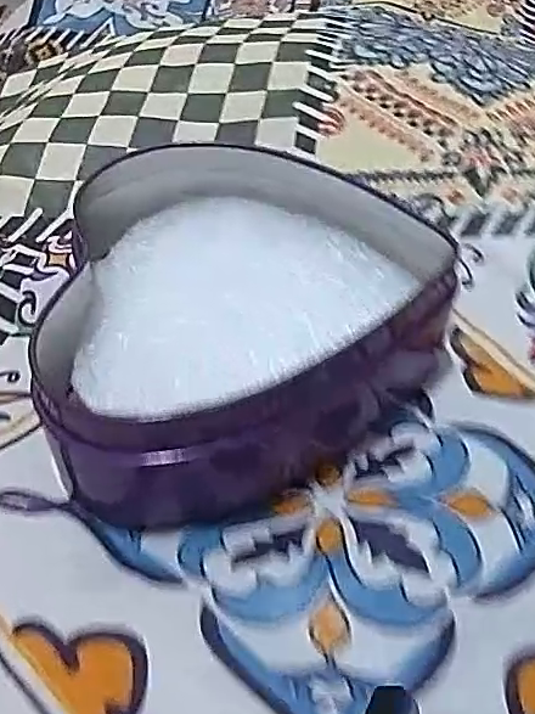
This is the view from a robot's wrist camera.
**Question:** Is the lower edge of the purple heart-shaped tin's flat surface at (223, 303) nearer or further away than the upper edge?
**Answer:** nearer

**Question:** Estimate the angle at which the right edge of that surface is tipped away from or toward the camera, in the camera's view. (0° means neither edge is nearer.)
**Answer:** 6 degrees toward

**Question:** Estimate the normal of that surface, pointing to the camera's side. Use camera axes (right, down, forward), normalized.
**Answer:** [-0.03, -0.69, -0.72]

